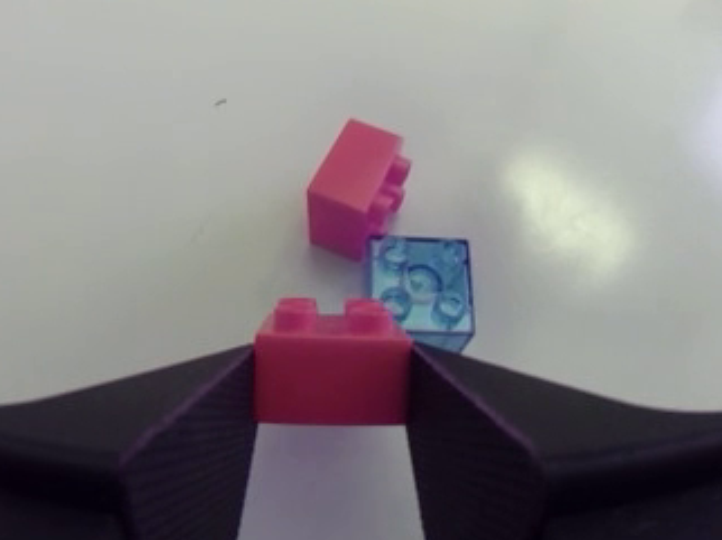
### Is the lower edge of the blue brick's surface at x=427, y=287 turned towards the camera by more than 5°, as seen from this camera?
yes

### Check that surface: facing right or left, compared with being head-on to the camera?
right

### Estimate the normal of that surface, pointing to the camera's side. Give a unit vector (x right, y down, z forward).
(0.07, -0.42, -0.91)

